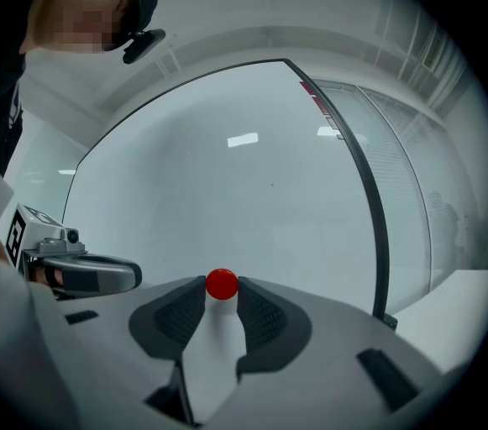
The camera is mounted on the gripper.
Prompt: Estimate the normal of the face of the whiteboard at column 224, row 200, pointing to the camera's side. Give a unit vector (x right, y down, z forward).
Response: [-0.14, -0.20, -0.97]

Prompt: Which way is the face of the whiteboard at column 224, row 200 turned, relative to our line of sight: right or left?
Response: Left

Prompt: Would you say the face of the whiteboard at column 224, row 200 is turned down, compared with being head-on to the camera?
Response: No

